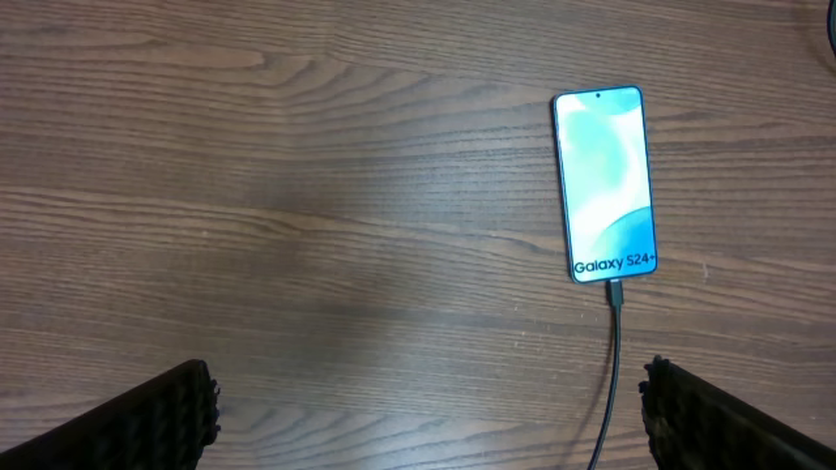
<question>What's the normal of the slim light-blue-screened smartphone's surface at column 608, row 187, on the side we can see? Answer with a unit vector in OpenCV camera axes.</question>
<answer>x=0.06, y=0.07, z=-1.00</answer>
